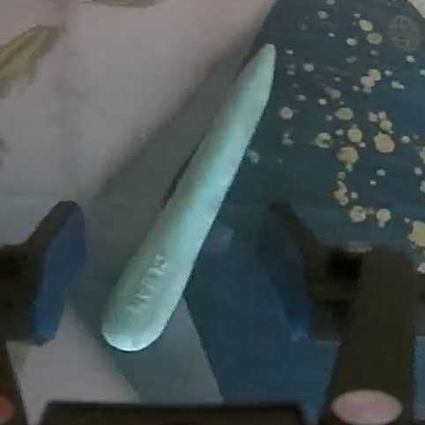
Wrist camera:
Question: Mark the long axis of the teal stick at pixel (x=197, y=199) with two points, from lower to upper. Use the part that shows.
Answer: (x=117, y=350) and (x=273, y=45)

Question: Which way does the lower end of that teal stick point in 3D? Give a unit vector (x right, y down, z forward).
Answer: [-0.40, 0.83, -0.39]

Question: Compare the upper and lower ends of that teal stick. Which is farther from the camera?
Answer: the upper end

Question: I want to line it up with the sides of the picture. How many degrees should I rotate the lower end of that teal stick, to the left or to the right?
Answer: turn it 27° to the right

